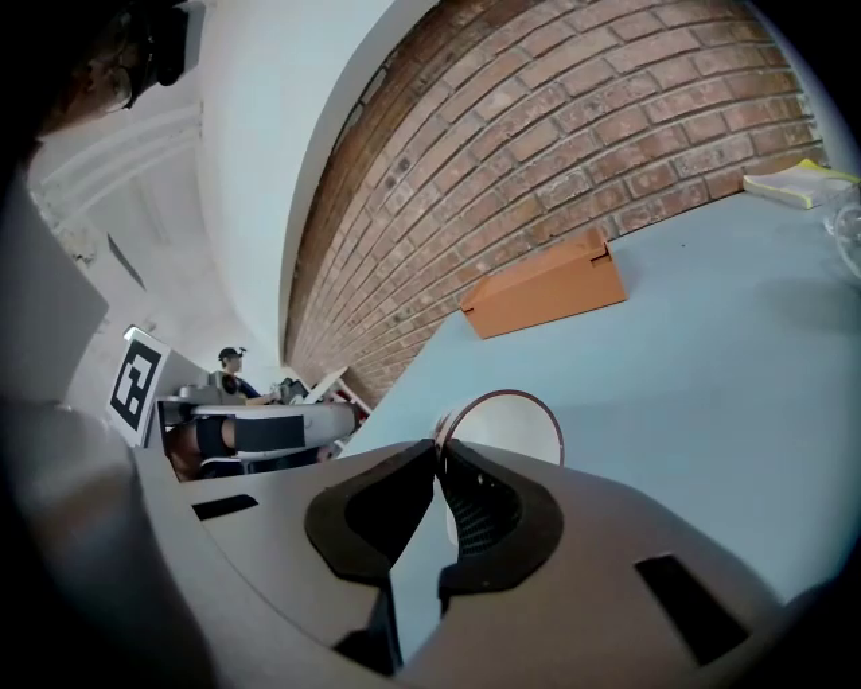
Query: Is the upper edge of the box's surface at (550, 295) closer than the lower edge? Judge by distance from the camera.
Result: yes
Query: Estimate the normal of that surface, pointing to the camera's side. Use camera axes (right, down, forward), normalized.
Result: x=-0.54, y=0.63, z=-0.56
